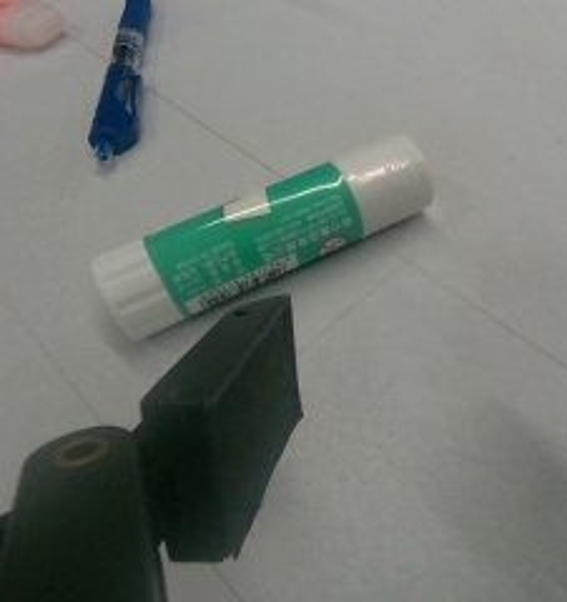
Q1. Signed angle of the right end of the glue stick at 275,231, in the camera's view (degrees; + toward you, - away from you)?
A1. -7

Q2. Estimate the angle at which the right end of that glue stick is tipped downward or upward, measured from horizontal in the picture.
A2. 23 degrees up.

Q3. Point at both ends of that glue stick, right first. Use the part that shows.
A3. 424,167 and 107,304

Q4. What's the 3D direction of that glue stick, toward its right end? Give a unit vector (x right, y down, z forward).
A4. (0.89, -0.44, 0.08)

